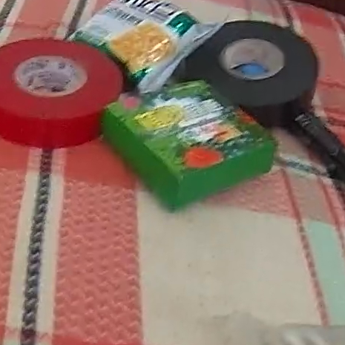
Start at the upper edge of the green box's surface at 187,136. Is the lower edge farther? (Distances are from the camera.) no
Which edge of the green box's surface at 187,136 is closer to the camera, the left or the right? left
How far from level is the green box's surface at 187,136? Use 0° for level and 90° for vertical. 6°
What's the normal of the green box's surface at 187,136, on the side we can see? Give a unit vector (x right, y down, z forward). (0.14, -0.75, -0.64)
